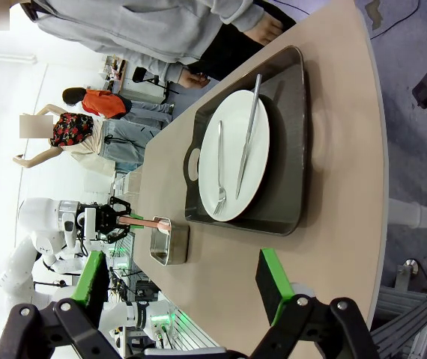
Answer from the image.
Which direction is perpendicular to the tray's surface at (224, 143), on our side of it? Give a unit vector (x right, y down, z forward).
[-0.84, -0.14, -0.52]
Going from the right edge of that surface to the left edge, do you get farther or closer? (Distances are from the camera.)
Farther.
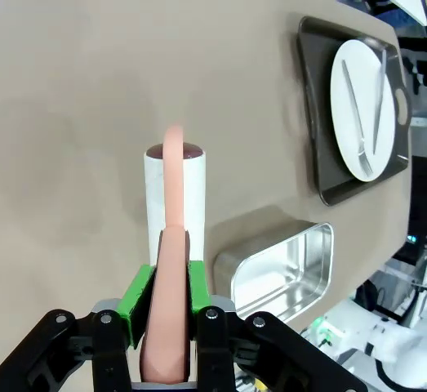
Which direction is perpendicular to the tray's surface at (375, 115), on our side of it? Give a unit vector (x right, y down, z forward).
[0.46, 0.16, -0.87]
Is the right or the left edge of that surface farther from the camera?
Right.
